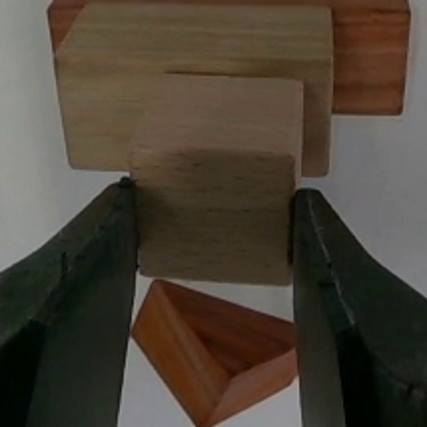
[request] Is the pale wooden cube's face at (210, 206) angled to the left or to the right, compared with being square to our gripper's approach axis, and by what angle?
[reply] 5° to the left
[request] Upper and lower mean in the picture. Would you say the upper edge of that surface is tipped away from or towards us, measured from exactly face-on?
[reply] towards us
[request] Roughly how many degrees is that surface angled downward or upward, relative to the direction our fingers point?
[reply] 22° upward
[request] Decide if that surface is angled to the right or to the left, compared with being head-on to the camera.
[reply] to the left
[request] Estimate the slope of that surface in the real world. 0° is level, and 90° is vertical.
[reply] 3°
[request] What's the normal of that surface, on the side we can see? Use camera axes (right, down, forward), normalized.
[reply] (-0.12, 0.59, -0.80)
